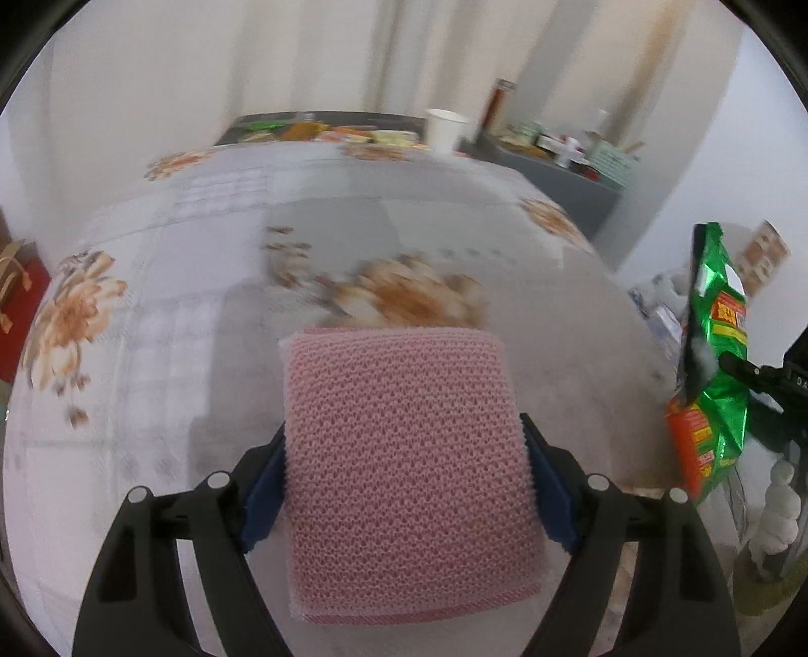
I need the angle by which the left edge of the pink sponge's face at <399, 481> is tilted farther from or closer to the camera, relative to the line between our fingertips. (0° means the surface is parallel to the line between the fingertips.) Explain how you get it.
Normal (right, down, forward): [0.08, -0.45, -0.89]
Line between the fingertips: [1.00, 0.01, 0.01]
Result: 4° closer to the camera
